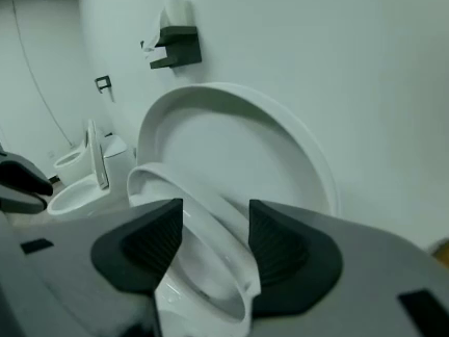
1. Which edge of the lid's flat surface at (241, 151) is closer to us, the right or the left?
The right edge.
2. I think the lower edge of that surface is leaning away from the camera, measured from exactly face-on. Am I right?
Yes.
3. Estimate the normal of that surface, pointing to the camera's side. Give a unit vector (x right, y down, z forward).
[-0.57, 0.43, -0.70]
